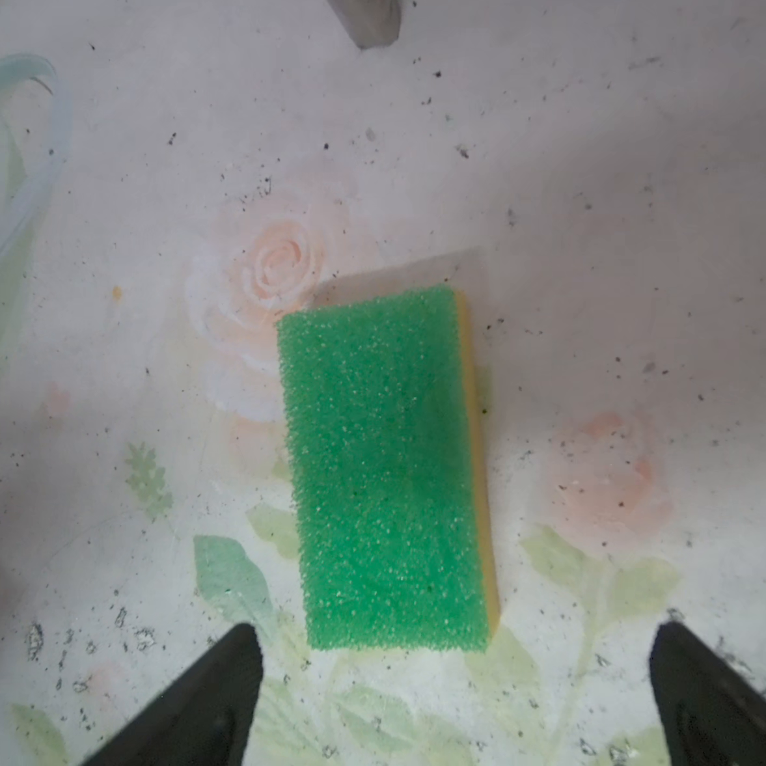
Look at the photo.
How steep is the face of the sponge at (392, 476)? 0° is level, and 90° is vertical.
0°

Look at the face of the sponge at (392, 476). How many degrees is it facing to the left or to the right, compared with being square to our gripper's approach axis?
To the left by 16°

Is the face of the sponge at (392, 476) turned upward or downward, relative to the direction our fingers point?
Upward

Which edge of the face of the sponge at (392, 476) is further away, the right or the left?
The left edge

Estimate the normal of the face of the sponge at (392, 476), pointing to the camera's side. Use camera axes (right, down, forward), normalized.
(-0.40, -0.02, -0.91)

